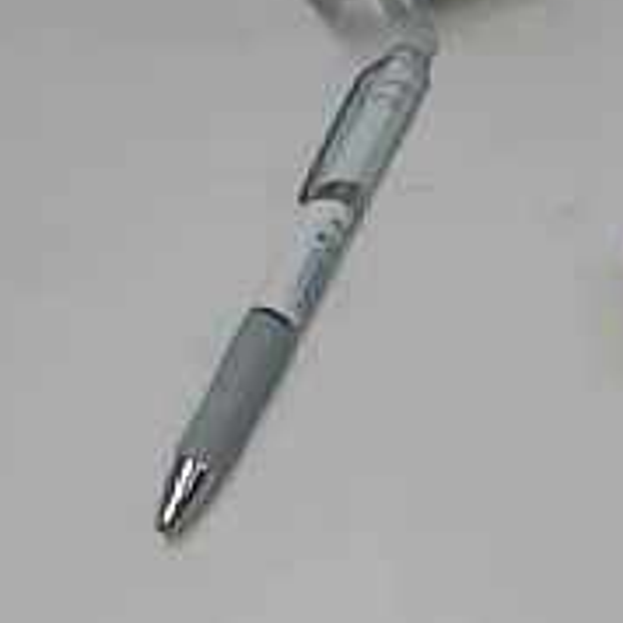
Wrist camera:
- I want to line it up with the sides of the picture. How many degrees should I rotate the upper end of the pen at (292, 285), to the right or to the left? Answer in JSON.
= {"turn": "left", "degrees": 26}
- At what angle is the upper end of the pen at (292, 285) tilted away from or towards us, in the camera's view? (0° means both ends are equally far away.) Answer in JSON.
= {"direction": "away", "degrees": 31}
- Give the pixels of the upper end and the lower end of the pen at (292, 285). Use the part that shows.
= (415, 29) and (170, 537)
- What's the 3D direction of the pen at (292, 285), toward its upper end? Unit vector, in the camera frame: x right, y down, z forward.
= (0.37, -0.78, 0.50)
